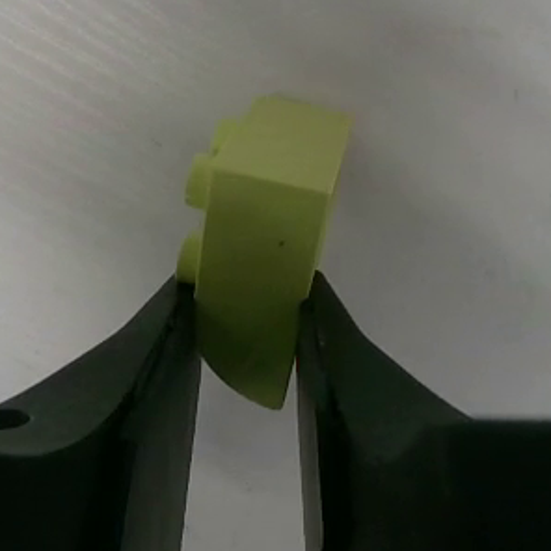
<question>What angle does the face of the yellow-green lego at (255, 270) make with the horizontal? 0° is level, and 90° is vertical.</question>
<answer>6 deg</answer>
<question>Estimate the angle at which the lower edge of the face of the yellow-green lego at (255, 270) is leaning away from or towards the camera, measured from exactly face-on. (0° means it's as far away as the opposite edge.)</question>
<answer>36 deg away from the camera</answer>
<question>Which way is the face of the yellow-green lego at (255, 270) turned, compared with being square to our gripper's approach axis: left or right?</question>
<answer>left</answer>
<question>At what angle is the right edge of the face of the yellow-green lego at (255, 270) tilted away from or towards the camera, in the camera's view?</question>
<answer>12 deg towards the camera</answer>
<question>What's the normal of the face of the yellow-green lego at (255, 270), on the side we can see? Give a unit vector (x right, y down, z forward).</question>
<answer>x=-0.14, y=0.58, z=-0.80</answer>
